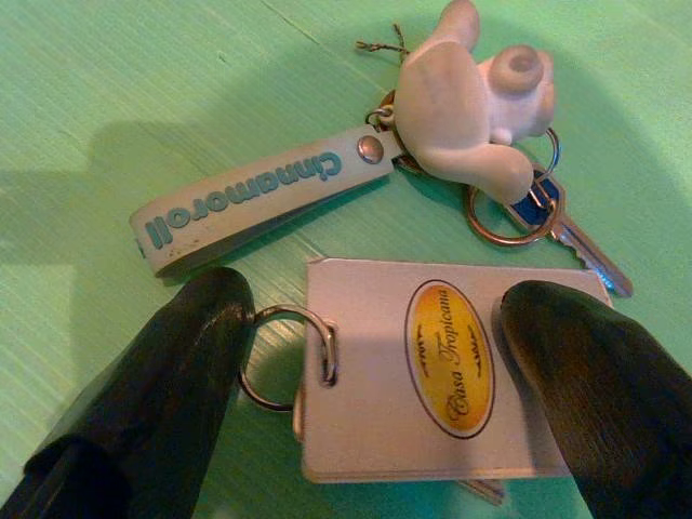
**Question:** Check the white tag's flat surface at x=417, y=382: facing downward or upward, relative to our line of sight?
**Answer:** Upward

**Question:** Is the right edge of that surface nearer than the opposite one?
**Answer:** No

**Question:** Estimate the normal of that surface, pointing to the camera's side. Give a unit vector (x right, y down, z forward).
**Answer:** (0.22, -0.42, -0.88)

